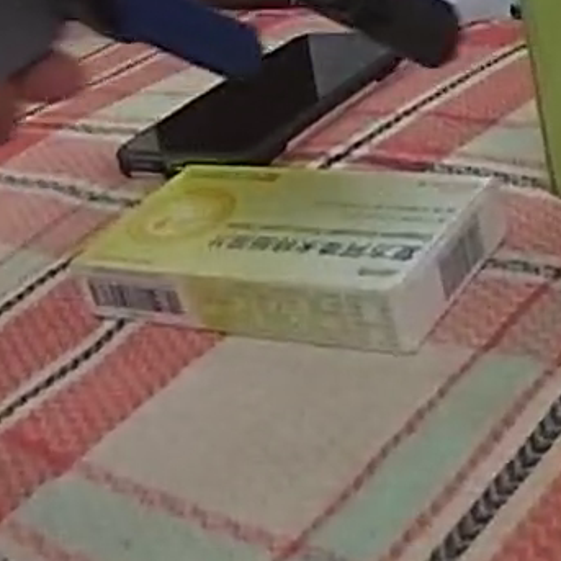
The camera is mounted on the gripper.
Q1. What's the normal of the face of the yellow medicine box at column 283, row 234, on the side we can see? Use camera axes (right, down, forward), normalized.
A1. [-0.26, -0.84, -0.47]

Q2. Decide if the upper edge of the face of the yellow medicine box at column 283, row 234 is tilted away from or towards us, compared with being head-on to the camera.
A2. away from us

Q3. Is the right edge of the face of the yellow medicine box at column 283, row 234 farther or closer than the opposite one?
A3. closer

